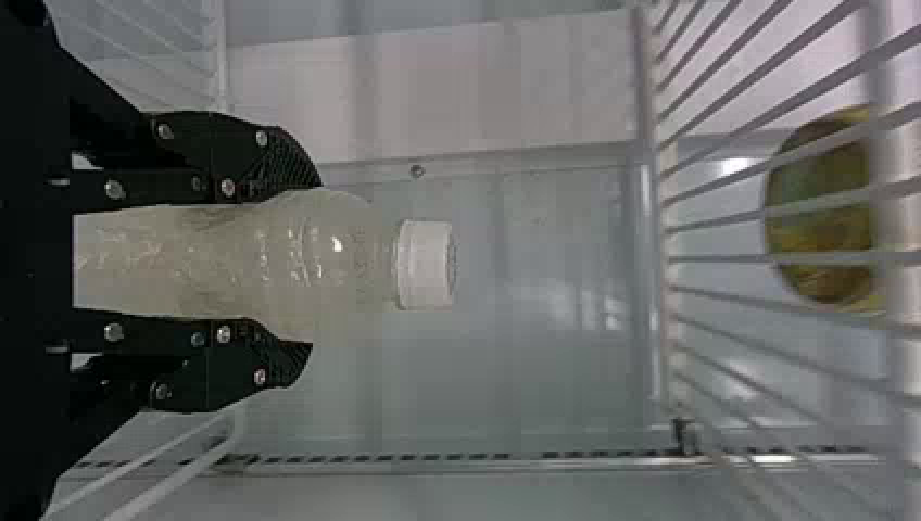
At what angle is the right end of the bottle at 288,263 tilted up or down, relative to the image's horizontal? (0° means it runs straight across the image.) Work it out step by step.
Ends: right 455,265; left 74,260
Result: Down by 1 deg.
